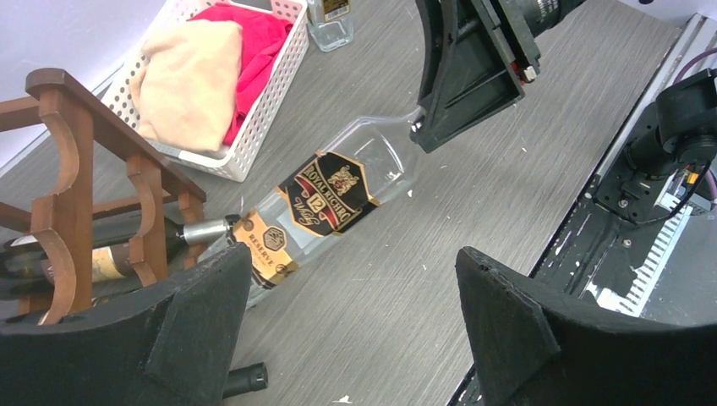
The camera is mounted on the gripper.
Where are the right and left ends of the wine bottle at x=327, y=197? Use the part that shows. x=425, y=115 and x=227, y=283
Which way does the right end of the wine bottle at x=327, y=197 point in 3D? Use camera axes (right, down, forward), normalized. (0.76, -0.63, -0.17)
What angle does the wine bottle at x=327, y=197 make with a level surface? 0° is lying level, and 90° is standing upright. 21 degrees
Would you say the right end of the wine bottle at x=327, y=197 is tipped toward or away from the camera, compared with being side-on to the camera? toward
